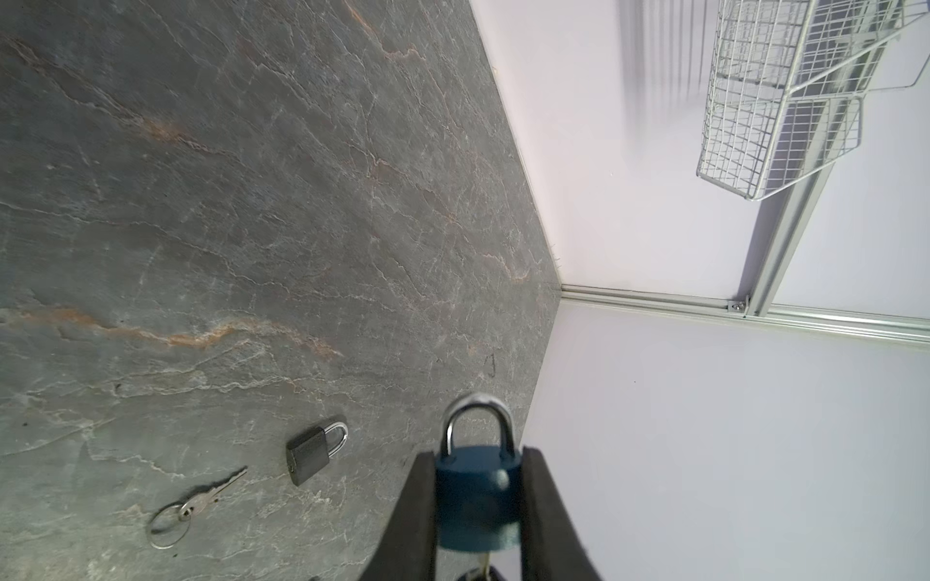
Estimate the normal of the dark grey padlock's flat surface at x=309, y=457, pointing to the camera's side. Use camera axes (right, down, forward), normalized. x=0.85, y=0.25, z=-0.46
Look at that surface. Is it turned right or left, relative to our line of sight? Right.
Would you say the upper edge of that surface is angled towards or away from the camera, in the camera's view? Towards the camera.
